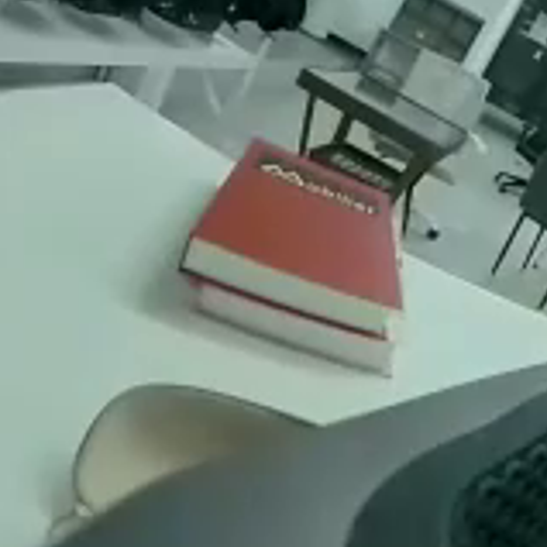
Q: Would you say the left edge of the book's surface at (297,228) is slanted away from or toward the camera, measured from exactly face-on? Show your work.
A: Normal (right, down, forward): x=0.33, y=-0.78, z=-0.53
Result: toward
